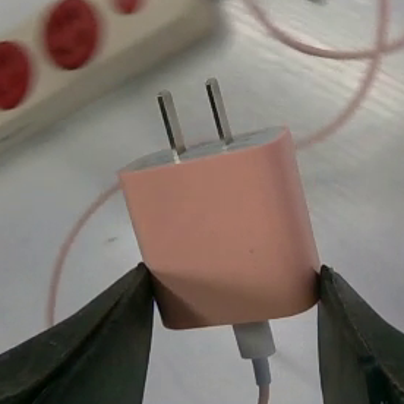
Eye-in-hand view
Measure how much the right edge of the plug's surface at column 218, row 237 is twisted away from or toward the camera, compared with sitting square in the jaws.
10 deg toward the camera

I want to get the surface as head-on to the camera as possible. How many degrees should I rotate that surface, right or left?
turn it 15 deg right

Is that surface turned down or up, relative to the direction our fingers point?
up

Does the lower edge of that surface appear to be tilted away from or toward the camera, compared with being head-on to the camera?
away from the camera

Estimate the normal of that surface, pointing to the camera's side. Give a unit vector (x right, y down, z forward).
(-0.27, 0.25, -0.93)

